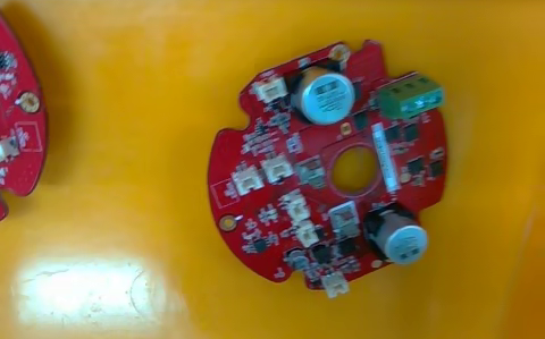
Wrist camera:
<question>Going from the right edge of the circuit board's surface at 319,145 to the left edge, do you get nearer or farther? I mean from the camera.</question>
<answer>nearer</answer>
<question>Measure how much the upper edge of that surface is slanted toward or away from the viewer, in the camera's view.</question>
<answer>18° toward the viewer</answer>
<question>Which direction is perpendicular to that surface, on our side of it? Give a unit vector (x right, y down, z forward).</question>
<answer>[0.23, 0.33, -0.91]</answer>
